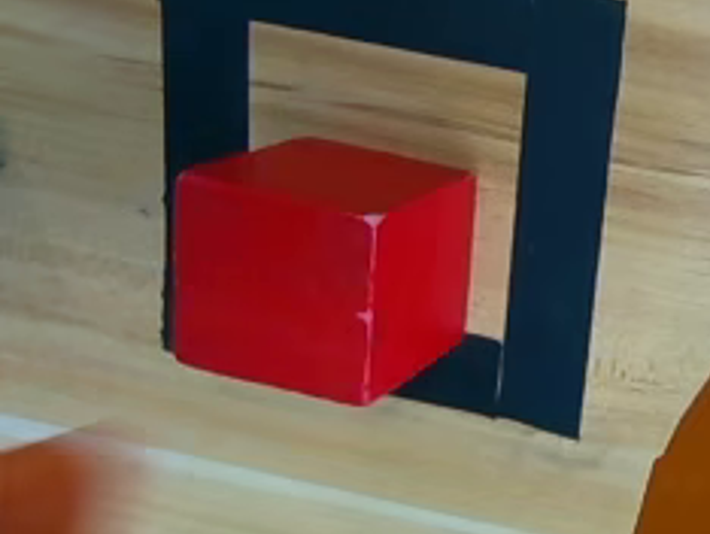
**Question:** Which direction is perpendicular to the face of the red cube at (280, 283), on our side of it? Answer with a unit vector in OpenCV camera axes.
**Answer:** x=-0.52, y=0.30, z=-0.80

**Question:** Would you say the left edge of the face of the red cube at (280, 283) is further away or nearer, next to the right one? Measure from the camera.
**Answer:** Further away.

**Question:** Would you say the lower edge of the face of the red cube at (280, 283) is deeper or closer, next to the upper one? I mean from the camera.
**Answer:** Deeper.

